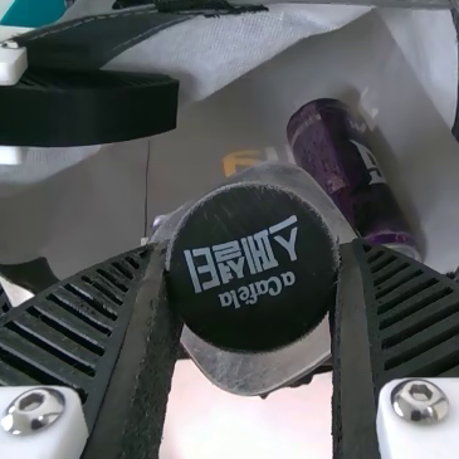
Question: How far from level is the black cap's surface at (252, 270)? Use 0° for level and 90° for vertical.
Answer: 34 degrees

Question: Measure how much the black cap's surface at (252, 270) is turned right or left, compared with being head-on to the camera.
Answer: left by 4 degrees

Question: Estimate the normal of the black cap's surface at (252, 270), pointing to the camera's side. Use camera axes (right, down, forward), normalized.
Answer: x=-0.11, y=0.05, z=-0.99

